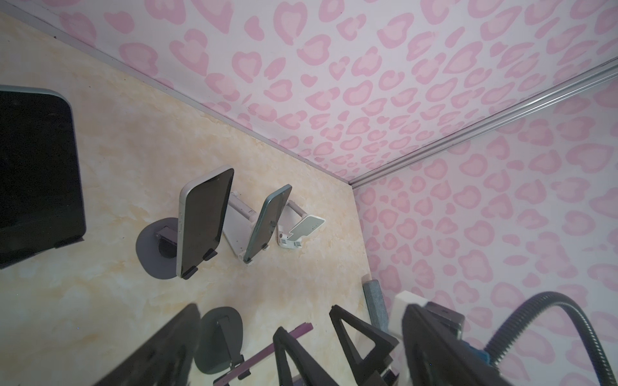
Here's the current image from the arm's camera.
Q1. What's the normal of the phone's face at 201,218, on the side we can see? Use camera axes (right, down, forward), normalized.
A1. [0.85, 0.52, -0.12]

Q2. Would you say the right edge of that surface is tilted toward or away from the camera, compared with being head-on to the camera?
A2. away

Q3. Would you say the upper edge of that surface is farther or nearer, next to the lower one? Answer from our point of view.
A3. nearer

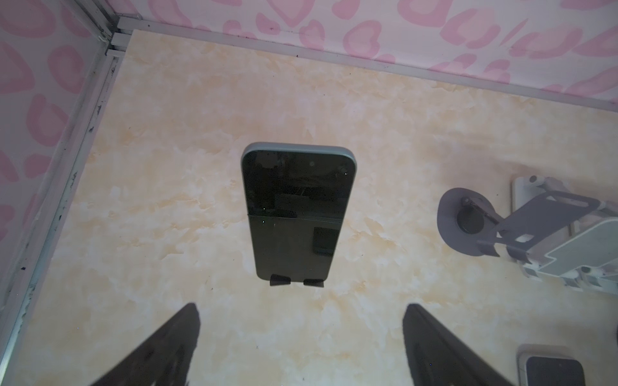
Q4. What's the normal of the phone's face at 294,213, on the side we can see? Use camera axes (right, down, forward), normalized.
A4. [0.24, 0.66, -0.71]

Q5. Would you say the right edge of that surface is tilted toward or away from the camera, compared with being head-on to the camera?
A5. away

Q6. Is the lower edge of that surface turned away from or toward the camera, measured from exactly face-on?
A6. away

